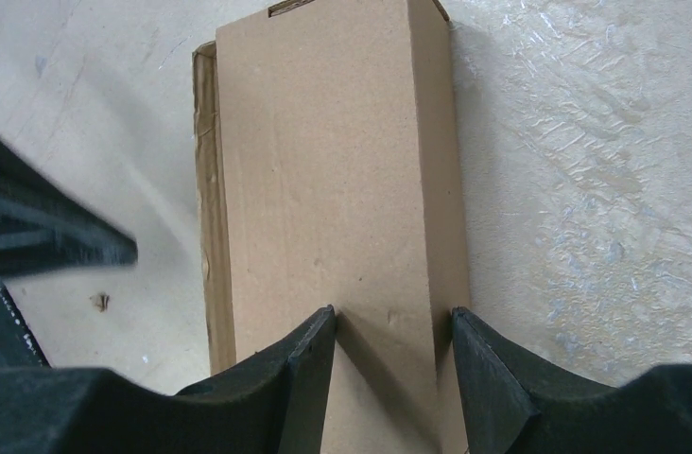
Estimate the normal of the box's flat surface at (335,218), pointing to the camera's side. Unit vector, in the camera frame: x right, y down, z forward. [-0.55, 0.02, -0.84]
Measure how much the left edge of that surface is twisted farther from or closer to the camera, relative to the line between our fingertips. 26 degrees farther from the camera
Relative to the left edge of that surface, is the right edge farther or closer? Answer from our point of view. closer
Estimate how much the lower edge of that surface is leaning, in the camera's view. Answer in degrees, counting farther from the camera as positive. 0
